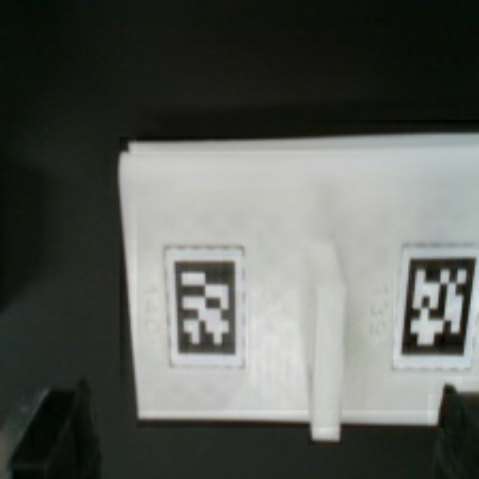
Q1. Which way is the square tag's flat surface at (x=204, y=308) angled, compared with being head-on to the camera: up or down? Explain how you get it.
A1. Normal (right, down, forward): [-0.06, 0.34, -0.94]
Result: Down.

